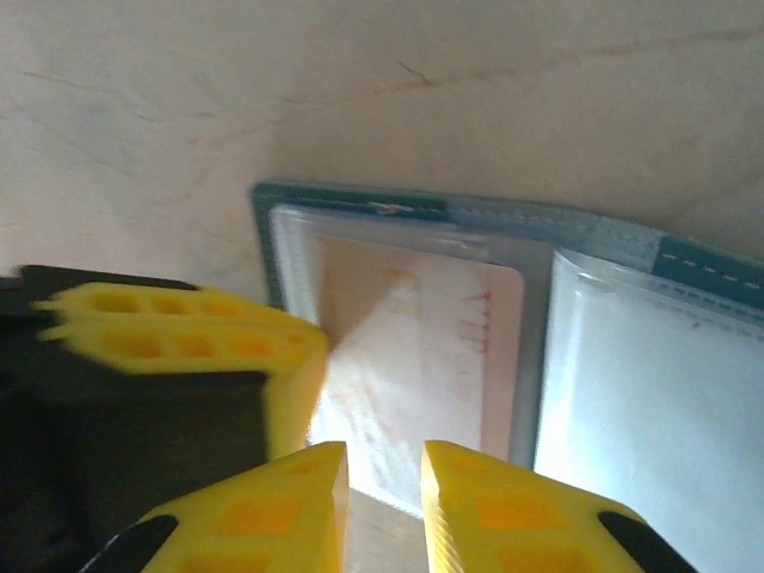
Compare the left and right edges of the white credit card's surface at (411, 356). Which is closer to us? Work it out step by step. Normal (right, down, forward): (-0.51, 0.39, -0.77)
Result: Right.
